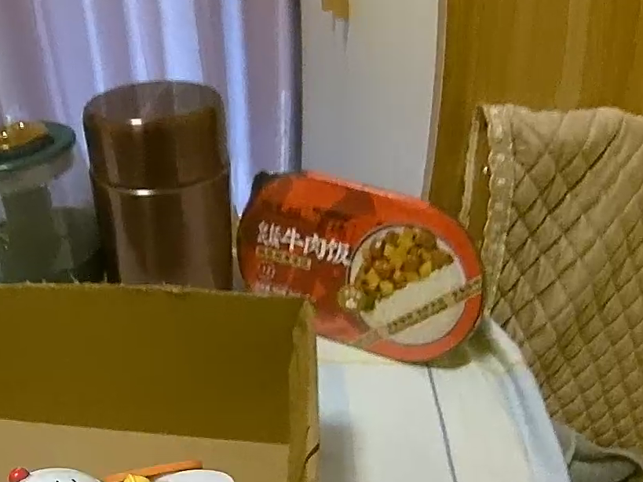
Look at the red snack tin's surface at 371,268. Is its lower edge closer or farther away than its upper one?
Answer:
Farther away.
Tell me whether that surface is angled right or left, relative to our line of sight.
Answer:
Left.
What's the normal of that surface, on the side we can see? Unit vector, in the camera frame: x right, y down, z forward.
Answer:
(-0.29, 0.22, -0.93)
